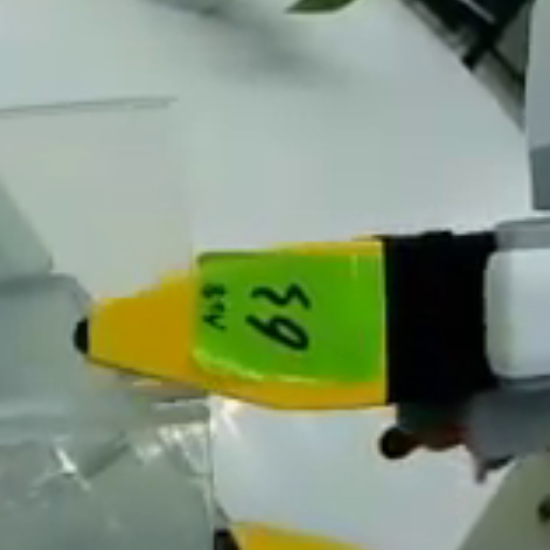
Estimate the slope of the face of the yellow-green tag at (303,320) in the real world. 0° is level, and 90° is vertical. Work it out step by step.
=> Normal (right, down, forward): x=0.01, y=0.00, z=-1.00
Up: x=0.65, y=-0.60, z=-0.47
Result: 62°
